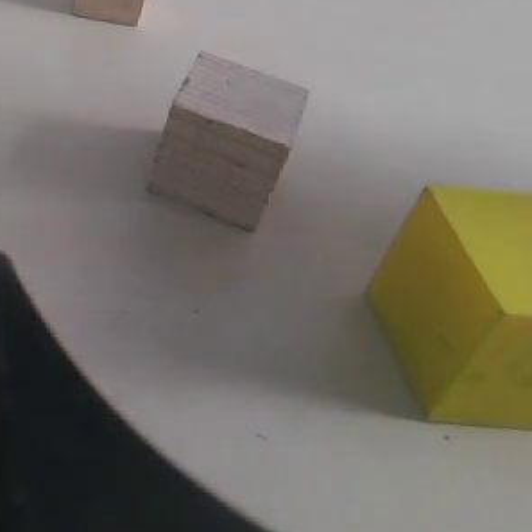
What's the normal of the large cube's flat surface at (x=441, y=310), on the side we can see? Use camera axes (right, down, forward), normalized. x=-0.93, y=-0.02, z=-0.38
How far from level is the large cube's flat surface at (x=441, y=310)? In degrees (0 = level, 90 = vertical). 89°
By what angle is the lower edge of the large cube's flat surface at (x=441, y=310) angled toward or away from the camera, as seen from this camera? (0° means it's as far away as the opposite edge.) 0°
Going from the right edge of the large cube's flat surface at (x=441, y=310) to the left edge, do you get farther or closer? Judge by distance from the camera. farther
